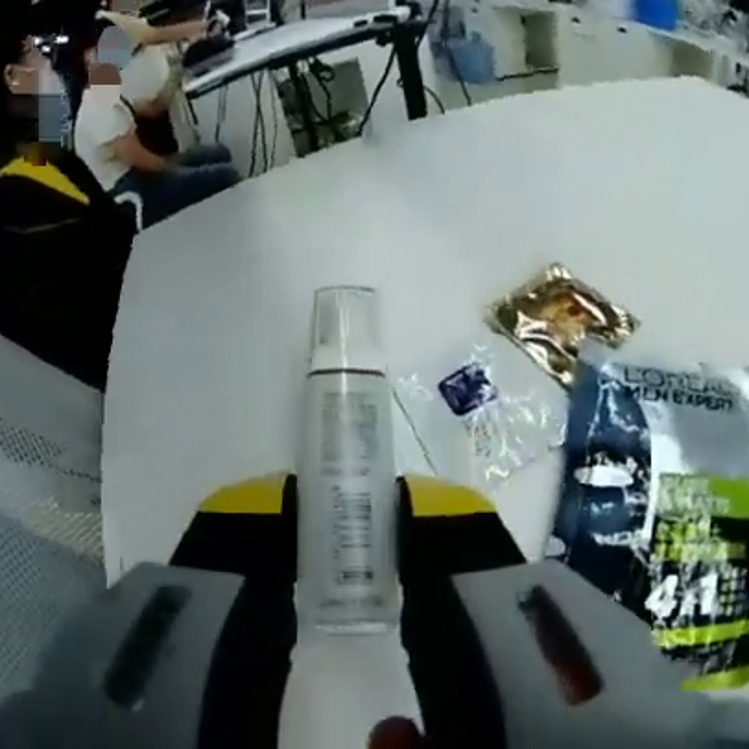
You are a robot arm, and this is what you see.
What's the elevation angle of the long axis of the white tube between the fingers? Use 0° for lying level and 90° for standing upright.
5°.
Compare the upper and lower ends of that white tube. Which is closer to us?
Lower.
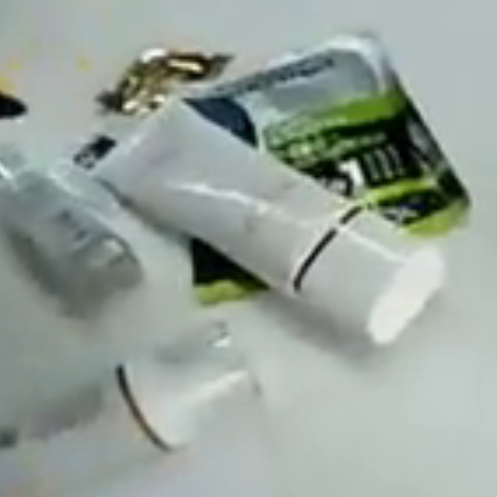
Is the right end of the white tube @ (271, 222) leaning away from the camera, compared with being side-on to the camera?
No.
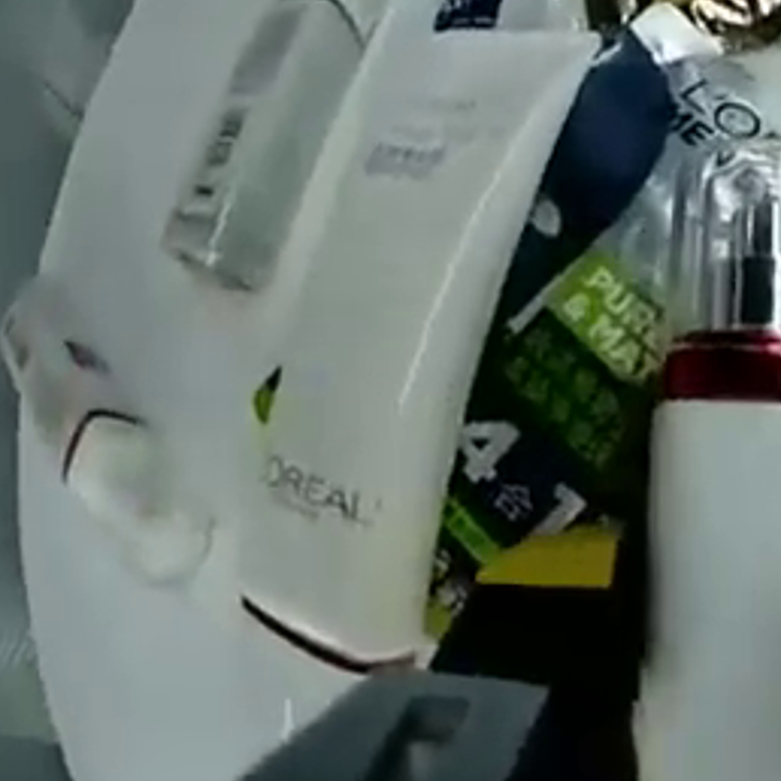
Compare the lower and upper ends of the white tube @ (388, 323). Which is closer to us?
Lower.
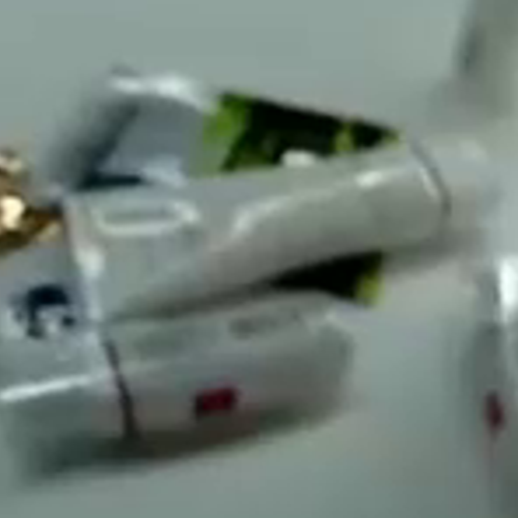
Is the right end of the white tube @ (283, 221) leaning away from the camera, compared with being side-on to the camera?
Yes.
